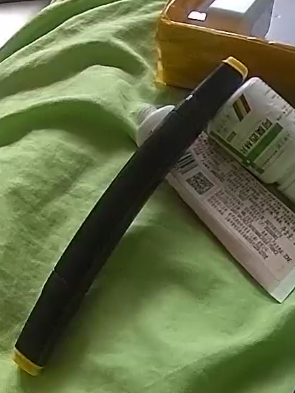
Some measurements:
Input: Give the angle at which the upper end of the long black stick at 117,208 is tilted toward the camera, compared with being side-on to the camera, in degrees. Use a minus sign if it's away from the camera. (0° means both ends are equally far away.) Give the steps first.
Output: Ends: upper 238,64; lower 26,371
Axis, lower to upper (right, down, forward): x=0.59, y=-0.78, z=0.20
Result: -10
